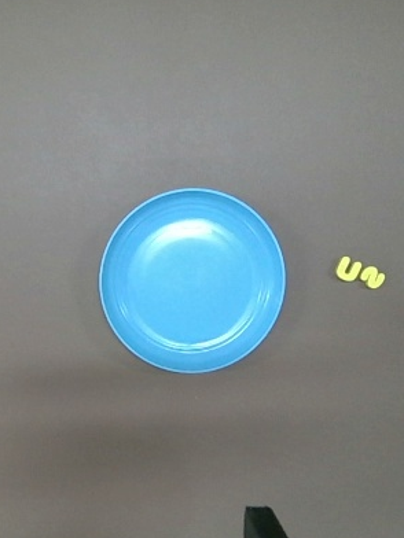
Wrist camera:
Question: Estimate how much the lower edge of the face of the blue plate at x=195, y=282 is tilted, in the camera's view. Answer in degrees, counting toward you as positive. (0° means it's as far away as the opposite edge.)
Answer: -5

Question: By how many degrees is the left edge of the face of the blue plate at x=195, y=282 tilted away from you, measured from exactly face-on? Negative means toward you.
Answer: -6

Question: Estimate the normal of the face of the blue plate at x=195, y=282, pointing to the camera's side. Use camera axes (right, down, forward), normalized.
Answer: [0.11, 0.06, -0.99]

